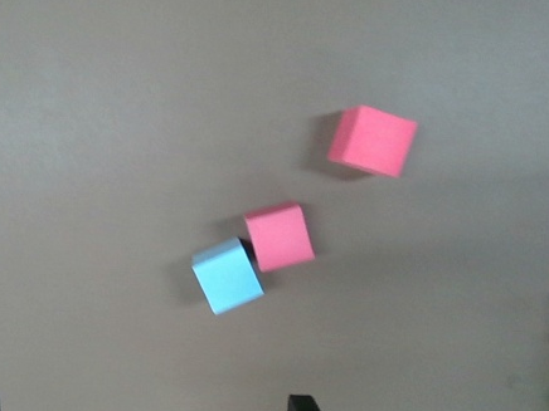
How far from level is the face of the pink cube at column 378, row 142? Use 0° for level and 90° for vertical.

0 degrees.

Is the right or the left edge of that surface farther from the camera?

The right edge.

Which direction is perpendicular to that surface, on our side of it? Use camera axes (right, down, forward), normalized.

(0.16, 0.10, -0.98)

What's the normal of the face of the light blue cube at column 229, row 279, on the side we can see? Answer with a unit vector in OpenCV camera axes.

(0.16, 0.11, -0.98)

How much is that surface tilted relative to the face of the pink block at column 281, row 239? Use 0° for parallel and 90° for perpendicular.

1 degree.

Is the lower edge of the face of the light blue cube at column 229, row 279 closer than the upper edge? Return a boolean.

False

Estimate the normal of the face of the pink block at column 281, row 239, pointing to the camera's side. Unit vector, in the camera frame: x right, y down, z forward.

(0.15, 0.10, -0.98)

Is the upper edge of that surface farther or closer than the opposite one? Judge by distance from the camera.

Closer.

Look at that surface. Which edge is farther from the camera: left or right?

The right edge.

